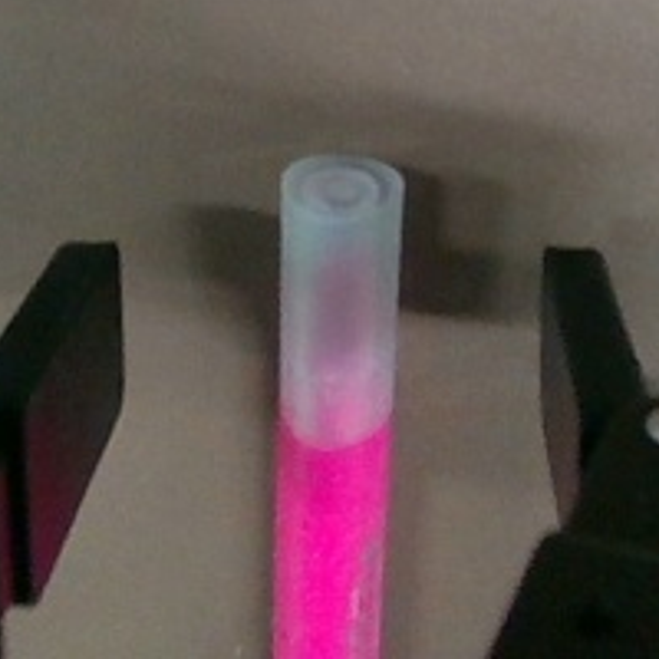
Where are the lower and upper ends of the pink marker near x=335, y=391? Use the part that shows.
x=322, y=658 and x=347, y=157

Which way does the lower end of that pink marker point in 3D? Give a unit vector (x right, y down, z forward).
x=-0.03, y=0.80, z=0.61

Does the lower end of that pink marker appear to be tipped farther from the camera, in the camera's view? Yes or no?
Yes.

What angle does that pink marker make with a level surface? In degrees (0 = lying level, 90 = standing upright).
2 degrees.

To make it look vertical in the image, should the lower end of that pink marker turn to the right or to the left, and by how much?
Turn it 3 degrees to the right.

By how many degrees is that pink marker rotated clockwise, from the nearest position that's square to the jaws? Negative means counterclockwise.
5

